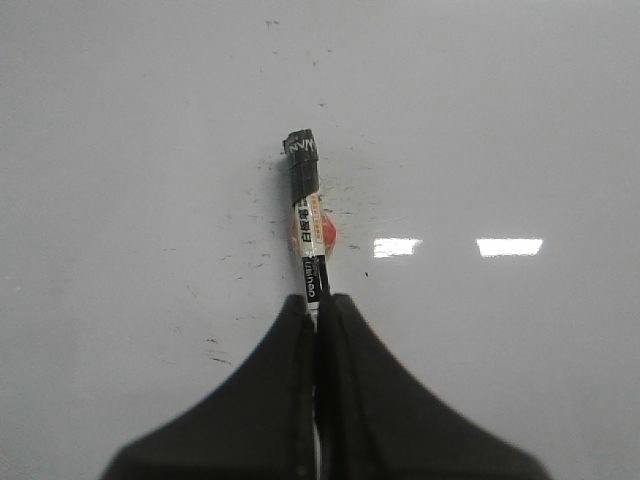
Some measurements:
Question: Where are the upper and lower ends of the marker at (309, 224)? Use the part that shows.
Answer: (299, 130) and (319, 318)

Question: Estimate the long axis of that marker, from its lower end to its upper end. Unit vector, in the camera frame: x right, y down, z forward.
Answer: x=-0.11, y=-0.99, z=0.07

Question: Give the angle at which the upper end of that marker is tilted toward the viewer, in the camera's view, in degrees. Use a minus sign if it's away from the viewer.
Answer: -6

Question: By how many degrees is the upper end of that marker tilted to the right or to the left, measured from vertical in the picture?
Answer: 6° left

